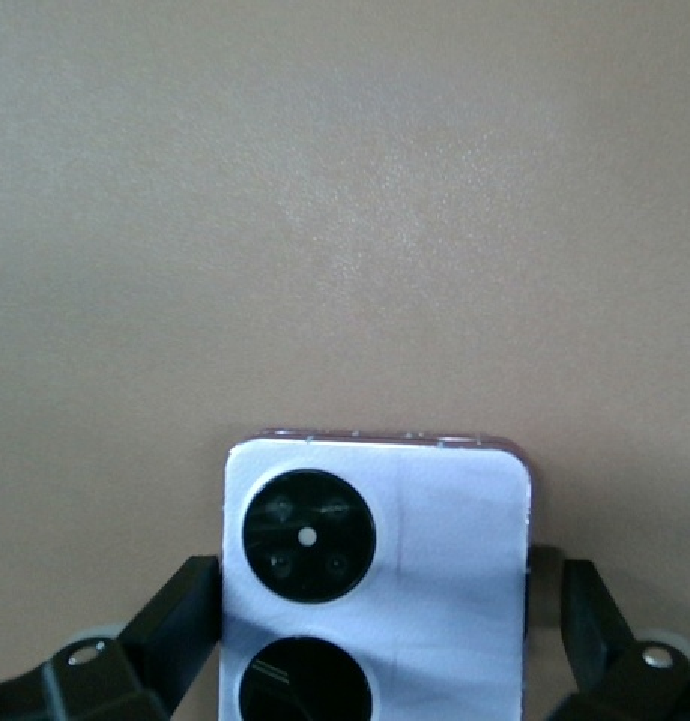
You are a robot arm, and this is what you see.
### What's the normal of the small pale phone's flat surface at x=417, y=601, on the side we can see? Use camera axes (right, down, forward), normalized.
x=-0.15, y=-0.01, z=-0.99

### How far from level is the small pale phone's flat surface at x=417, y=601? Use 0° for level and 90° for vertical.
4 degrees

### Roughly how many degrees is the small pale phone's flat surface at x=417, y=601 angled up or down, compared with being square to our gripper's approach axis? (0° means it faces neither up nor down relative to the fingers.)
7 degrees up

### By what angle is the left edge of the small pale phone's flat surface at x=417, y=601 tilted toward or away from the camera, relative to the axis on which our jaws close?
0 degrees

